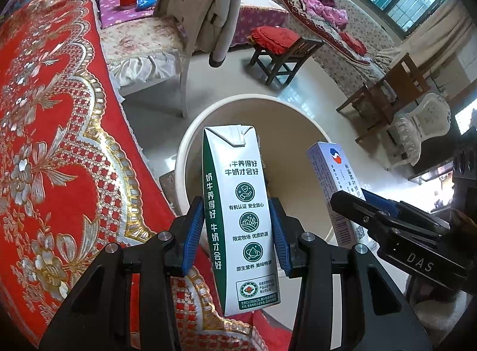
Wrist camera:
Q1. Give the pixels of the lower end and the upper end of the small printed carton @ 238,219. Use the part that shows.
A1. 251,313 and 226,124

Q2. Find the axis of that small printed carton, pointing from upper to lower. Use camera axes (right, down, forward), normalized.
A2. [0.13, 0.95, -0.28]

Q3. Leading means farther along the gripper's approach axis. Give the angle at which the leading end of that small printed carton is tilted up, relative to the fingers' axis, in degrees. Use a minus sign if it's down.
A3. 53

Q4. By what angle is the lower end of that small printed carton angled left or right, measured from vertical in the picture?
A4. 8° right

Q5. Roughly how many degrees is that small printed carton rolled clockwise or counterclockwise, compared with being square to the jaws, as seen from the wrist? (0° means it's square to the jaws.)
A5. 9° counterclockwise

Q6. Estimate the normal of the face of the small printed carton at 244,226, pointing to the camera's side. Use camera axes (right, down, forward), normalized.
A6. [0.21, -0.30, -0.93]

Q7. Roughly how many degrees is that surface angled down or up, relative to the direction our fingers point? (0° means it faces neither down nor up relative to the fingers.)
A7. 38° up

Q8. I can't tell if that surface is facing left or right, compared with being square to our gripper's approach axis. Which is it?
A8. right

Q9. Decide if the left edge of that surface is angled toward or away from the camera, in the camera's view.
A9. toward

